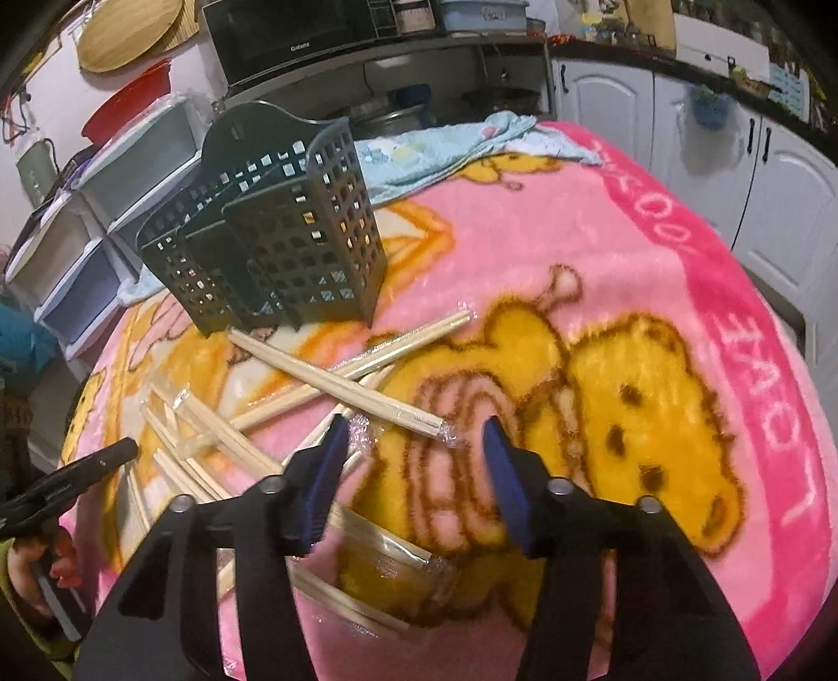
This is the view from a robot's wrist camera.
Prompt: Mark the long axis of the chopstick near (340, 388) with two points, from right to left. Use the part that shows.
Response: (456, 437) and (228, 332)

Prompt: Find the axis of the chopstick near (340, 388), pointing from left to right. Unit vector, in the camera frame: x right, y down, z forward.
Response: x=0.84, y=0.23, z=-0.50

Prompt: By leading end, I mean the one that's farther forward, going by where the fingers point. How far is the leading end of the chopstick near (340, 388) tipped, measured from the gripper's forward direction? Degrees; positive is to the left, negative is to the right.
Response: 57

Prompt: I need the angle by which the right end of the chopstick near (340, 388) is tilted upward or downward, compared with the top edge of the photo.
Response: Down by 25°.

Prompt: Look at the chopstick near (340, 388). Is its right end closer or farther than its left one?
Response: Closer.

